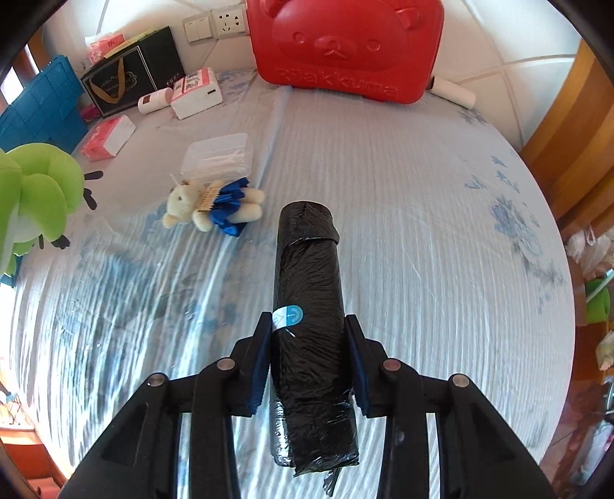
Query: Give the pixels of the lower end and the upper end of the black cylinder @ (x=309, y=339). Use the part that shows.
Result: (x=313, y=474) and (x=306, y=201)
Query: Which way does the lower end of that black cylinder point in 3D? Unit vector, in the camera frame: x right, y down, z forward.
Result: [0.02, 0.81, -0.58]
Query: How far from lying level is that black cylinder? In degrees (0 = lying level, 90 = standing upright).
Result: 12 degrees
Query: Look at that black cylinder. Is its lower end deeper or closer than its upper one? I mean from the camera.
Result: Closer
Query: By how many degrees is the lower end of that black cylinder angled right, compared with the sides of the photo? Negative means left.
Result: 1
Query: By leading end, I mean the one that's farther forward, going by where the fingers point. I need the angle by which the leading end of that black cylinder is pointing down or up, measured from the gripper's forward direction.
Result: Up by 42 degrees
